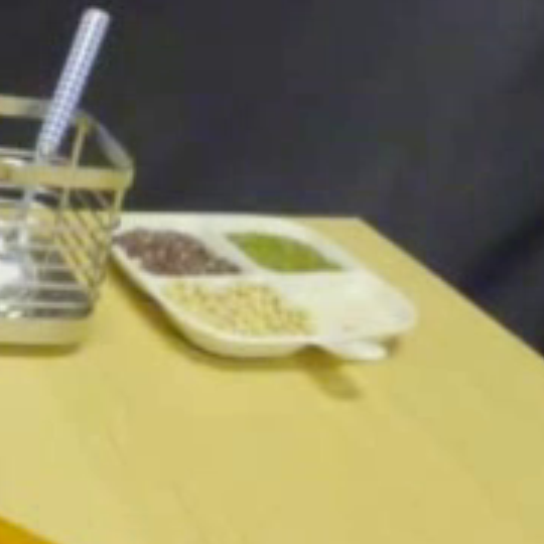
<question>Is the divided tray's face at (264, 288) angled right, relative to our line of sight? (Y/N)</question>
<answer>Y</answer>
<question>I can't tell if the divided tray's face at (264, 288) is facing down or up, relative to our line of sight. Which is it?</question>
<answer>Up</answer>
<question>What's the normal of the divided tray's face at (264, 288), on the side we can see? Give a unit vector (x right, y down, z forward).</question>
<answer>[0.27, -0.88, -0.40]</answer>
